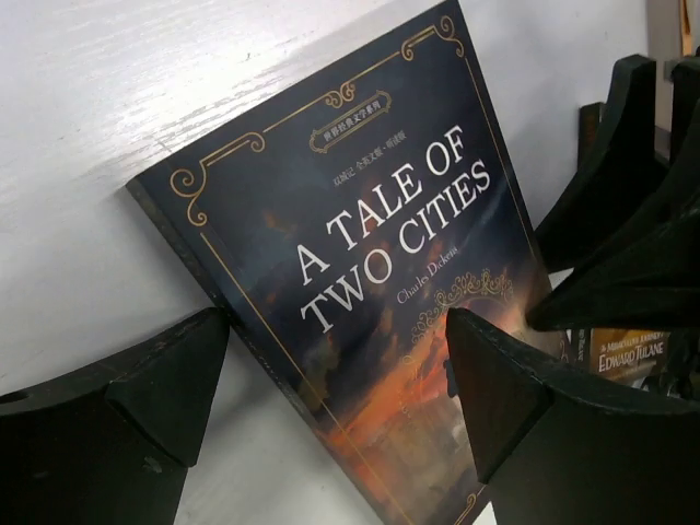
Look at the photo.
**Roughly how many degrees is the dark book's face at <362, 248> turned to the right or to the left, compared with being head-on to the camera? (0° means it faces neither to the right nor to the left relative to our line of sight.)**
To the right by 34°.

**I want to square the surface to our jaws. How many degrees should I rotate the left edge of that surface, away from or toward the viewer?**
Turn it away from the viewer by 33°.

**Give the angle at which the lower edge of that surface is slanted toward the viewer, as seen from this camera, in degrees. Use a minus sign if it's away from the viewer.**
-4

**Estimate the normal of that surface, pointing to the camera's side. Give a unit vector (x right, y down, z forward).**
x=0.53, y=0.09, z=-0.84

